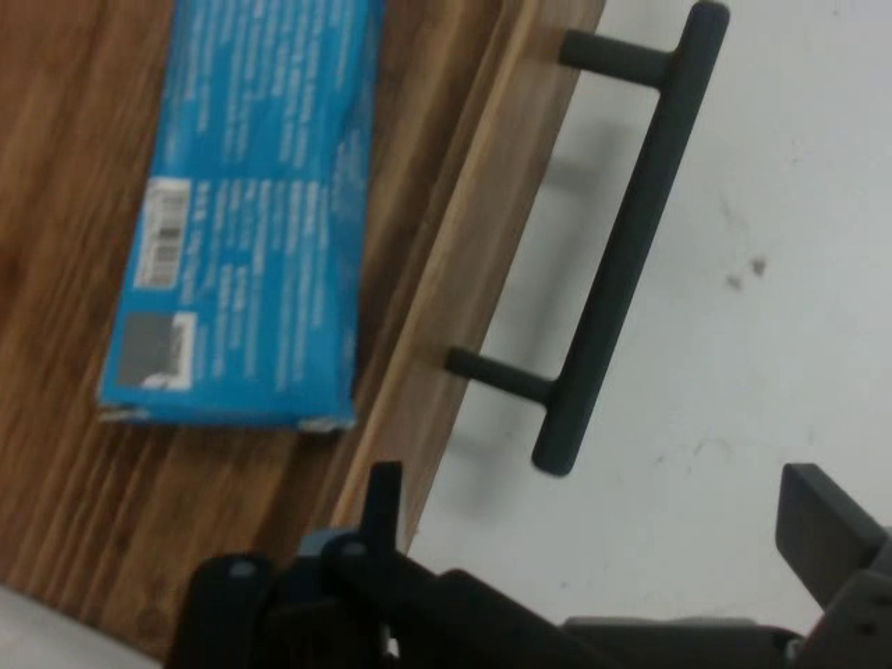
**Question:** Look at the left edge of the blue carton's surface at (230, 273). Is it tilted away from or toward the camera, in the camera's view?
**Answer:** Away

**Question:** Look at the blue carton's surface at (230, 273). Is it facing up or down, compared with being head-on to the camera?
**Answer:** Up

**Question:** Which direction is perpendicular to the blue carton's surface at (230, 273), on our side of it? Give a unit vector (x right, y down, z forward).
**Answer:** [-0.12, -0.12, -0.99]

